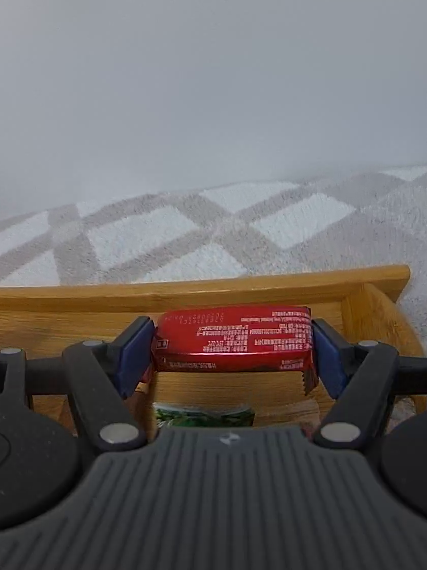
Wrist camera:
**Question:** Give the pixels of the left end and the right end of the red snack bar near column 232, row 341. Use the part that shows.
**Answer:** column 151, row 341 and column 313, row 337

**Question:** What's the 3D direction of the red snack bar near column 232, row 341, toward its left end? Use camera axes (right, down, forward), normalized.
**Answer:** x=-0.99, y=0.03, z=0.13

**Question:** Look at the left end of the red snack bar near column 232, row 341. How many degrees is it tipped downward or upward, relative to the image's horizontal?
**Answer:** 1° down

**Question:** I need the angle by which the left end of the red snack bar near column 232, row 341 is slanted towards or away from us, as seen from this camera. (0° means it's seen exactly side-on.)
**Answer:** 5° away

